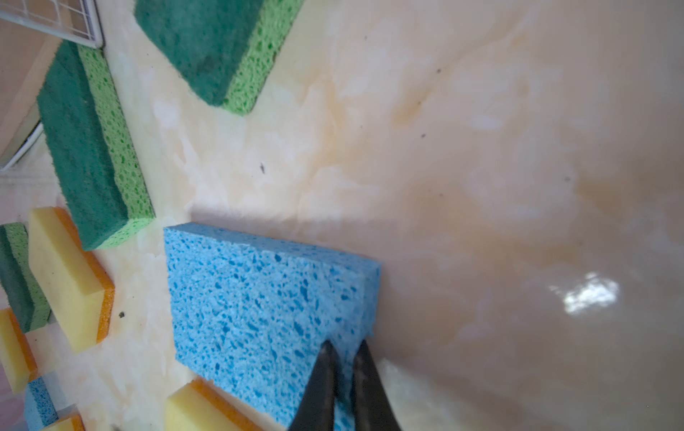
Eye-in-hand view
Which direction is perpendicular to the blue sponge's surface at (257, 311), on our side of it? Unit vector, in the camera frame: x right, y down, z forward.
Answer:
(-0.44, 0.12, -0.89)
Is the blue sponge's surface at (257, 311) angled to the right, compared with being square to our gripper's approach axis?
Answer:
no
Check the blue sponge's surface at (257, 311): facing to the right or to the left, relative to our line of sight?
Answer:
left
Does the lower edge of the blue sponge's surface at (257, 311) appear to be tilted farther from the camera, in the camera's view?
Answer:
yes
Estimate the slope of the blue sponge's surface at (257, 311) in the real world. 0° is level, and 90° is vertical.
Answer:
2°
